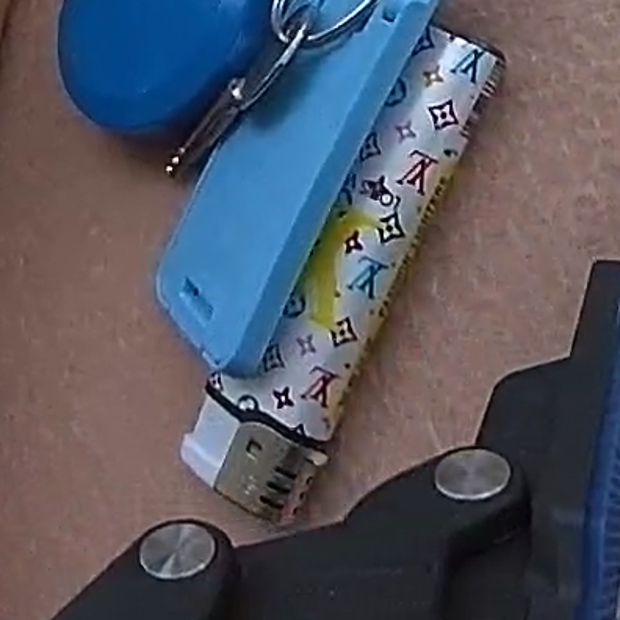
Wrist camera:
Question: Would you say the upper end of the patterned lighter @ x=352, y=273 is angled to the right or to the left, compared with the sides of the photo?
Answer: Right.

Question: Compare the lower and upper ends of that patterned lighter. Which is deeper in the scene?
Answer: Lower.

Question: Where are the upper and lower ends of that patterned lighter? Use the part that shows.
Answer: x=474, y=39 and x=241, y=508

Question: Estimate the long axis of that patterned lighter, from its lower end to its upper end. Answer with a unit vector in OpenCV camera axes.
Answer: x=0.45, y=-0.88, z=-0.18

